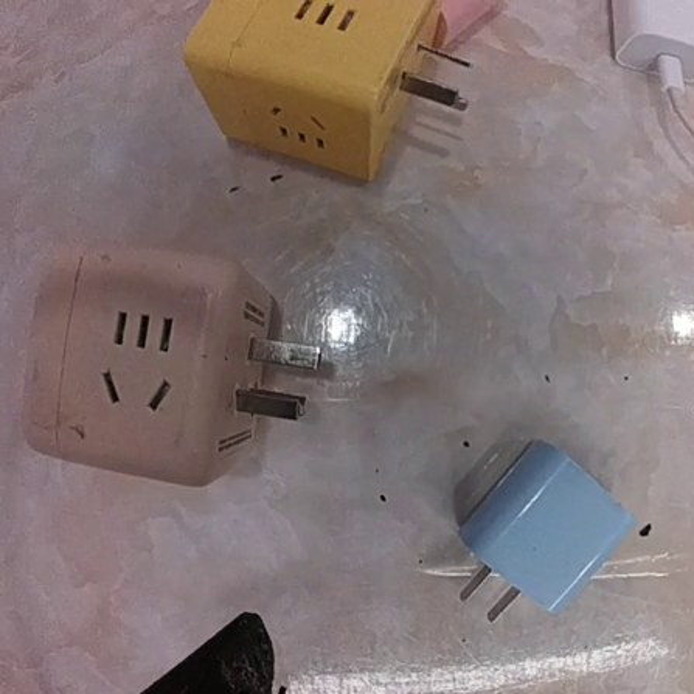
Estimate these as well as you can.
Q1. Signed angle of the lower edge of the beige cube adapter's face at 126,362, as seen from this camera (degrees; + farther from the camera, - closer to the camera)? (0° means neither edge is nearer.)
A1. -3

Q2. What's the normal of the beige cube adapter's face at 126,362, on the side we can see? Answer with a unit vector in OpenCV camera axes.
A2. (-0.03, -0.07, -1.00)

